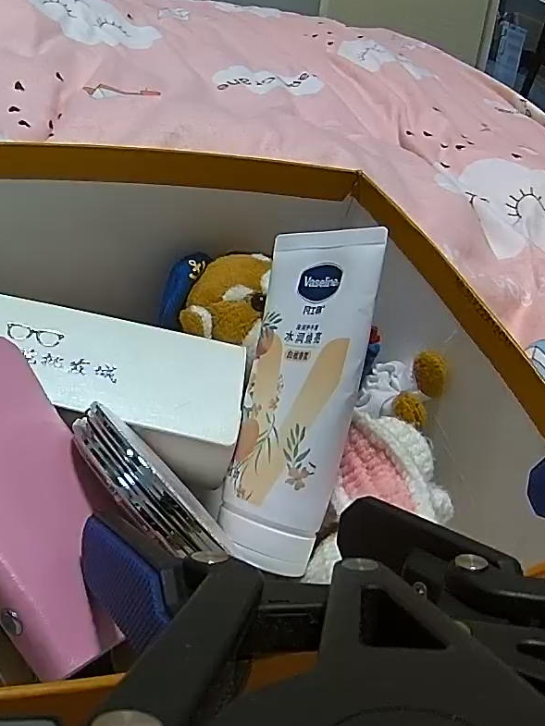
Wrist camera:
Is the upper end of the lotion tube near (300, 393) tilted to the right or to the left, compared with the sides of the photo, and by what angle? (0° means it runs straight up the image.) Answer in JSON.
{"direction": "right", "degrees": 11}
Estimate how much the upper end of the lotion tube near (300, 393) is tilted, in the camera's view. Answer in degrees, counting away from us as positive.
10
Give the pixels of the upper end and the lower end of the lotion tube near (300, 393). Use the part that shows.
(326, 216) and (257, 568)
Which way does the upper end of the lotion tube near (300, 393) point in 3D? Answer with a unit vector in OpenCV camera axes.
(0.19, -0.96, 0.20)
